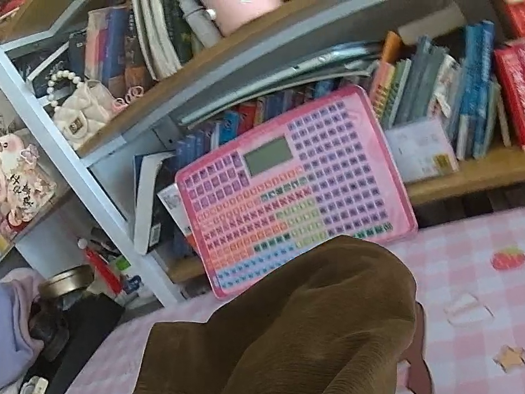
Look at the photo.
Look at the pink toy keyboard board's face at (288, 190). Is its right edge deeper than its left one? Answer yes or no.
No

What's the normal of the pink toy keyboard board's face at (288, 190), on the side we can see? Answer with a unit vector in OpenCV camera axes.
x=-0.45, y=-0.04, z=-0.89

